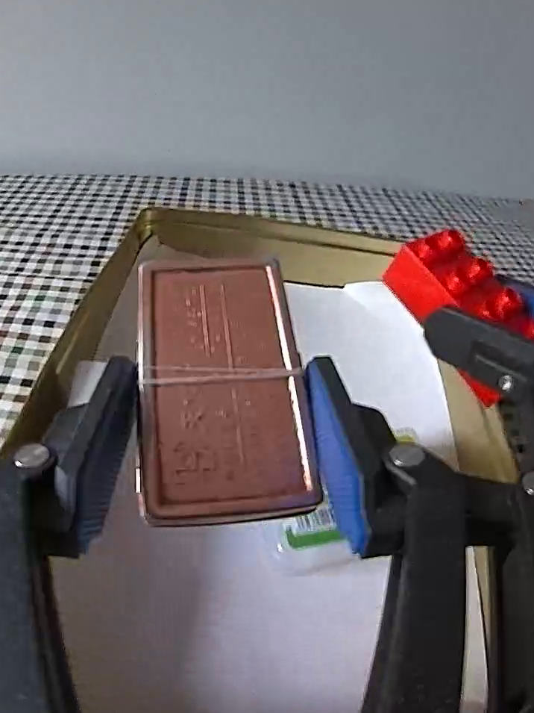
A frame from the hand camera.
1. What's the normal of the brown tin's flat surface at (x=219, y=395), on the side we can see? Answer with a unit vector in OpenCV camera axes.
[0.09, -0.48, -0.87]
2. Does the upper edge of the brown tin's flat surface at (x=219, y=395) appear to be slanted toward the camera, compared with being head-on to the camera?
No.
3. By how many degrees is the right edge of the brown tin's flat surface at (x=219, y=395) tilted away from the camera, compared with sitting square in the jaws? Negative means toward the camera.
-1
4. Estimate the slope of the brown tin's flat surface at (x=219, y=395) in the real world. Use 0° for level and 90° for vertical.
17°.
